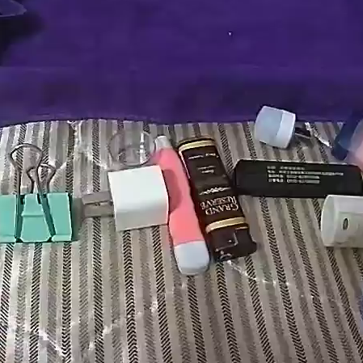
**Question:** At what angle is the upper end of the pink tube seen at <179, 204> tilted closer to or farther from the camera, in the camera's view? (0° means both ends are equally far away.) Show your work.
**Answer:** Ends: upper <163, 135>; lower <195, 273>
Axis, lower to upper (right, down, forward): [-0.19, -0.80, 0.57]
Result: 33 degrees farther

